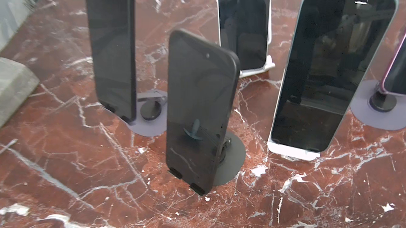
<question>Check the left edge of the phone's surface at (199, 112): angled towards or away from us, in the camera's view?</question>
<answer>away</answer>
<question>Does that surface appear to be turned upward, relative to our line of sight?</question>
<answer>no</answer>
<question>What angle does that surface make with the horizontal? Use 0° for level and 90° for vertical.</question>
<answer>62 degrees</answer>
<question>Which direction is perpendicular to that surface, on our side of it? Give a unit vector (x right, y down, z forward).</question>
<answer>(-0.63, 0.27, -0.73)</answer>
